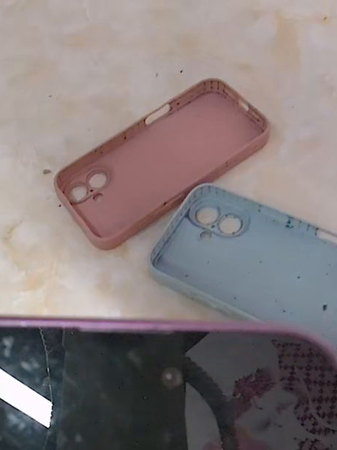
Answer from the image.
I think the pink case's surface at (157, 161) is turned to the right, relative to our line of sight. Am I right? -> No.
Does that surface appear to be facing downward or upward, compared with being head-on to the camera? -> Upward.
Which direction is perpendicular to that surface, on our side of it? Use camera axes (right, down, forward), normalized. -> (-0.09, -0.67, -0.73)
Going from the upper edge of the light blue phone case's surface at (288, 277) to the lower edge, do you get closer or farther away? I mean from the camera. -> Closer.
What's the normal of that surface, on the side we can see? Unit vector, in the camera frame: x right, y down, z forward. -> (-0.10, -0.67, -0.74)
